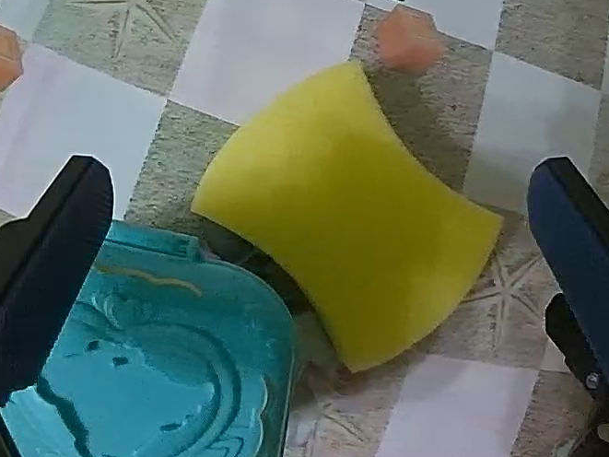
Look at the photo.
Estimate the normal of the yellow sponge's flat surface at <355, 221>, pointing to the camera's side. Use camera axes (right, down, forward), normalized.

(0.17, 0.05, -0.98)

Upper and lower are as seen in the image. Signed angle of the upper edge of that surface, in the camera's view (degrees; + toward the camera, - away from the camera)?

2

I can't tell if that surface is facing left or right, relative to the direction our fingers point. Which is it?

Right

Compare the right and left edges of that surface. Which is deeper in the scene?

Right

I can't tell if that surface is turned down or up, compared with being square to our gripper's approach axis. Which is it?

Up

